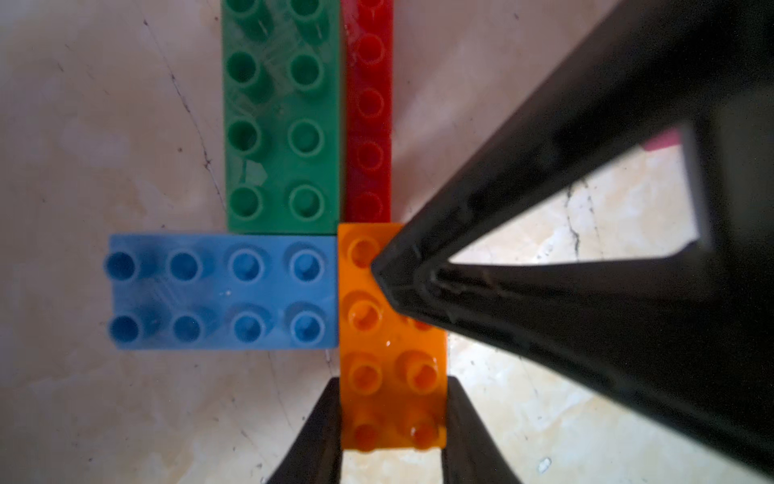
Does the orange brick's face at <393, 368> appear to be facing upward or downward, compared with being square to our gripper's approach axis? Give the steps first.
Normal (right, down, forward): [0.06, 0.05, -1.00]
Fingers: [0.01, -0.46, 0.89]
Result: Up.

